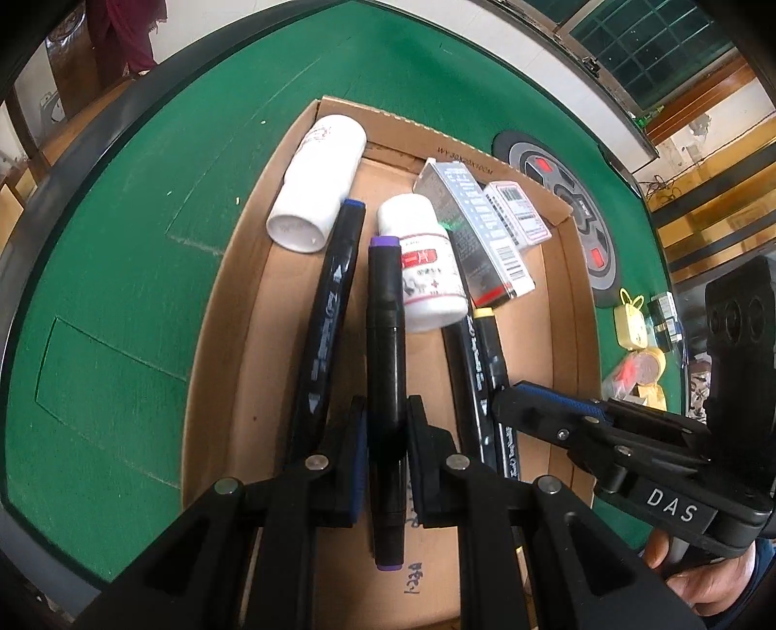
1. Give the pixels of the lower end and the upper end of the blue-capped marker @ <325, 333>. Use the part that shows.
<301, 466> and <357, 200>
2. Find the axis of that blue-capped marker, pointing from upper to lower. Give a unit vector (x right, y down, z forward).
[-0.16, 0.94, -0.29]
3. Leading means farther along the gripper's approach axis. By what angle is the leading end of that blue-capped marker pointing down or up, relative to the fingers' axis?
60 deg up
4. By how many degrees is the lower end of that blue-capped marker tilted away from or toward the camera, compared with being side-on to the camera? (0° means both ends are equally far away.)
14 deg toward
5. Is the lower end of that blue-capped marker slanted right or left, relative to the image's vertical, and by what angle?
12 deg left
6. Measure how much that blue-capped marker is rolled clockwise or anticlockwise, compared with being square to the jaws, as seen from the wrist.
10 deg clockwise
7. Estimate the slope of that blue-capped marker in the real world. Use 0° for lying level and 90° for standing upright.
5 deg
